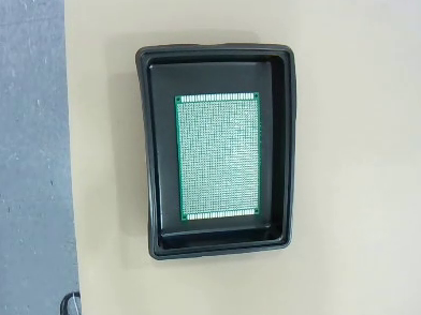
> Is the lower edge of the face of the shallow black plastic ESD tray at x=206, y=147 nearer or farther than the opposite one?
farther
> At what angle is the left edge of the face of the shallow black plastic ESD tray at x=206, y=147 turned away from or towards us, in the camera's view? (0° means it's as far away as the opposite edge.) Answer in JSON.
{"direction": "towards", "degrees": 12}
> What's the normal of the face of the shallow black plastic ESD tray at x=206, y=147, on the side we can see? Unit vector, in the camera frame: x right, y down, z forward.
[0.21, 0.20, -0.96]
